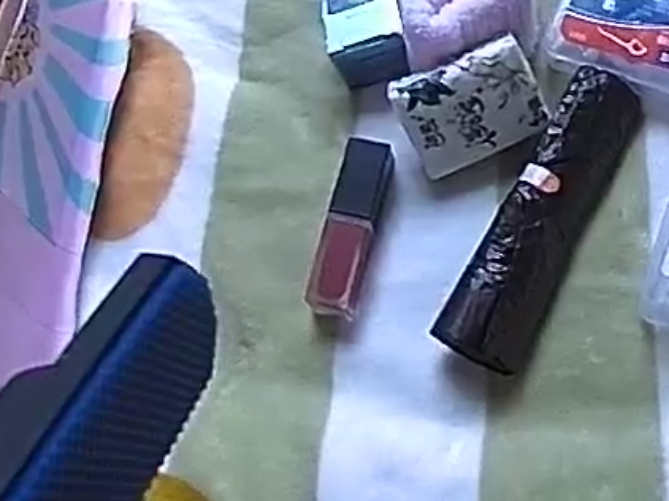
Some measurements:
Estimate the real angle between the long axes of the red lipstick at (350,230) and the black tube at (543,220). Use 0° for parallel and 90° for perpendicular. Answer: 16 degrees
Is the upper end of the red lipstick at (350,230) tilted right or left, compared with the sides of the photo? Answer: right
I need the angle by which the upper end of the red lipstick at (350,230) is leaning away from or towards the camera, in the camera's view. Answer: 14 degrees away
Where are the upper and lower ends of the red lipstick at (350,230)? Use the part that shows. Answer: (372,139) and (330,321)
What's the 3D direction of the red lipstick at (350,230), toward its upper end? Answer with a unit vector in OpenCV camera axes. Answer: x=0.24, y=-0.95, z=0.21
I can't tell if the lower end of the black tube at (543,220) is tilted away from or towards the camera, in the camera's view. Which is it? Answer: towards
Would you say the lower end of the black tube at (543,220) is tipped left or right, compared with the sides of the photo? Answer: left
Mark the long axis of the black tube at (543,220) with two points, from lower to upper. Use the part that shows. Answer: (471,365) and (615,75)
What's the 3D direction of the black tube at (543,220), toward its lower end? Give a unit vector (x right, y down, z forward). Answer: x=-0.50, y=0.84, z=-0.23
